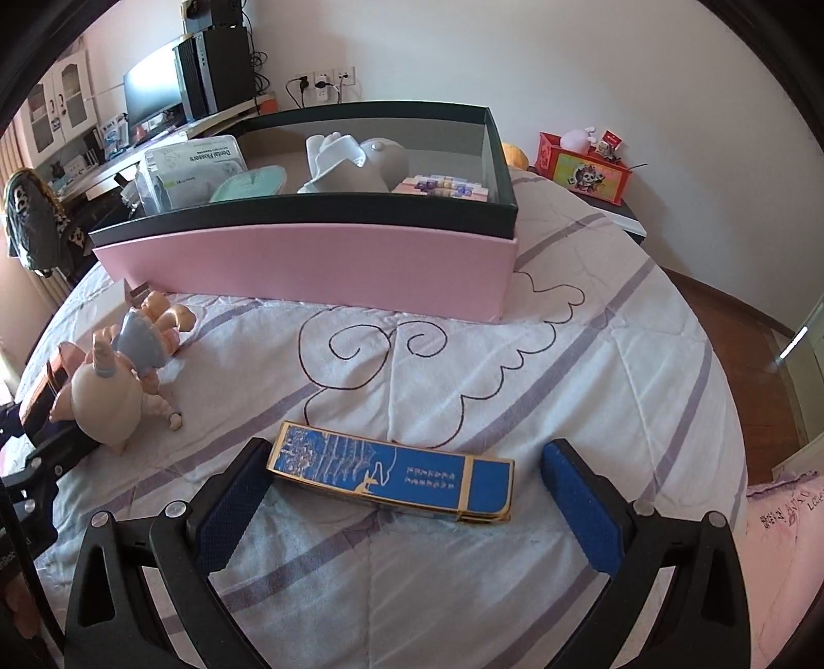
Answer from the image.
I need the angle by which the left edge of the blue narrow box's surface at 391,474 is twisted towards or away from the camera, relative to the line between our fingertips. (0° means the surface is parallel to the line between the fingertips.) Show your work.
Normal (right, down, forward): [-0.05, -0.66, -0.75]
Line between the fingertips: [1.00, 0.00, 0.02]
Result: 4° away

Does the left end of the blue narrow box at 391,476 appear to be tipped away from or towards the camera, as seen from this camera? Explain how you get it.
Ends: left 273,443; right 512,496
Axis, right to left (right, down, forward): [-0.97, -0.14, 0.18]
Result: Away

